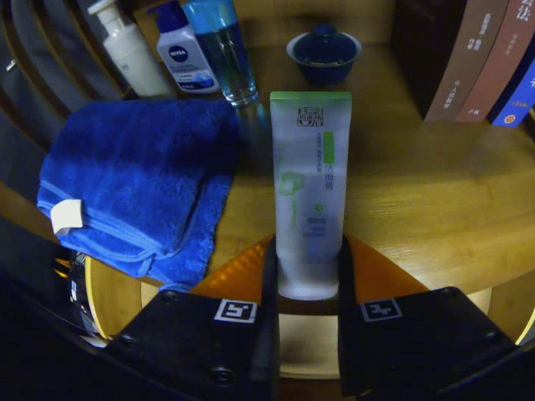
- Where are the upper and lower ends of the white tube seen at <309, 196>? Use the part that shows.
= <312, 91> and <305, 299>
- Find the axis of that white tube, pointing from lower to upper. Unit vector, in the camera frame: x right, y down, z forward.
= (0.01, -0.96, -0.26)
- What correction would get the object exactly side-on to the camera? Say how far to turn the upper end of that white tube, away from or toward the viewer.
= Turn it away from the viewer by 18 degrees.
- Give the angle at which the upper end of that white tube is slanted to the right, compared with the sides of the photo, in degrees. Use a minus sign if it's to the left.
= 2
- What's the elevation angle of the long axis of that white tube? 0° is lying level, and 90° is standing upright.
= 32 degrees.
